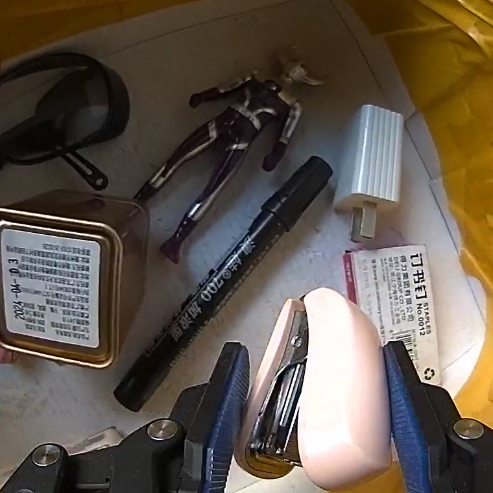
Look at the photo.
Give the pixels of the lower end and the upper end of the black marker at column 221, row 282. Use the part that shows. column 122, row 404 and column 326, row 162
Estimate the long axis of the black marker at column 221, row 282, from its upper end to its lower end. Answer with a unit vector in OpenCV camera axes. [-0.65, 0.75, -0.14]
